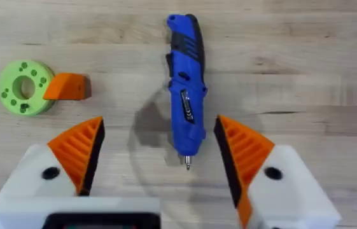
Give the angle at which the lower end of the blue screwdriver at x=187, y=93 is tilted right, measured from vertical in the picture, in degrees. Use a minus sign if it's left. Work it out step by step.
Ends: lower x=188, y=170; upper x=185, y=13
Result: 1

